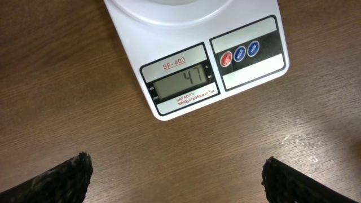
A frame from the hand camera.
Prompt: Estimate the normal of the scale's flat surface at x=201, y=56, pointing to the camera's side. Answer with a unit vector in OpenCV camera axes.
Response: [0.07, 0.26, -0.96]

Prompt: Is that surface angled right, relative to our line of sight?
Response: Yes.

